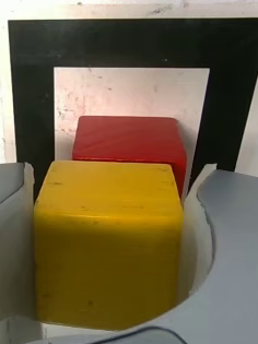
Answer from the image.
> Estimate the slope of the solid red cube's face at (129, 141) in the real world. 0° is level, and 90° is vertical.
89°
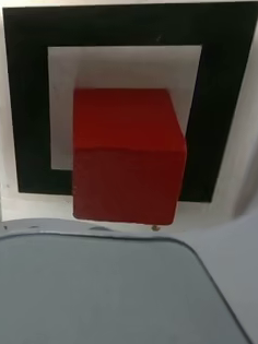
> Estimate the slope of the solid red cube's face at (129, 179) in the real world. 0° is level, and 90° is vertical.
4°
